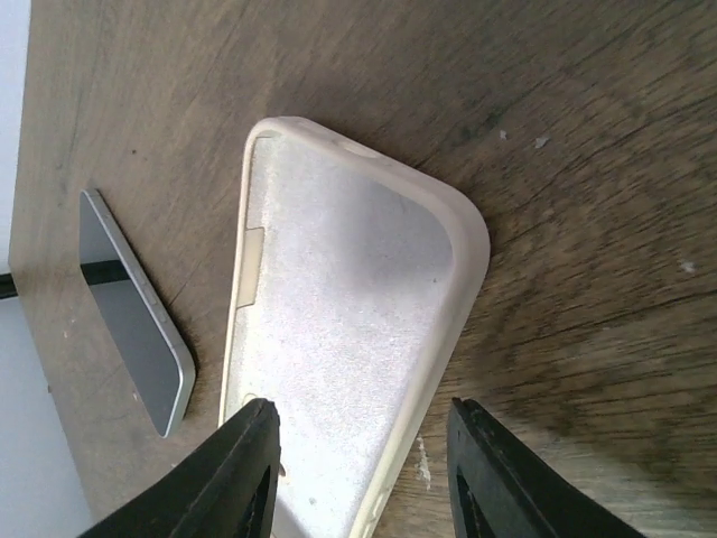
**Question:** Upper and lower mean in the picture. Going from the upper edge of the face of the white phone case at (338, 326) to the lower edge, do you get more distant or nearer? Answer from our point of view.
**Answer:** more distant

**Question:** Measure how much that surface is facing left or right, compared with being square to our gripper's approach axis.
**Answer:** 42° left

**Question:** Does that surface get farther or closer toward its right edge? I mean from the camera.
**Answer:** closer

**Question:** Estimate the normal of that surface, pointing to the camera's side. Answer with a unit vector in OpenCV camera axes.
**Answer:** x=-0.68, y=0.21, z=-0.70

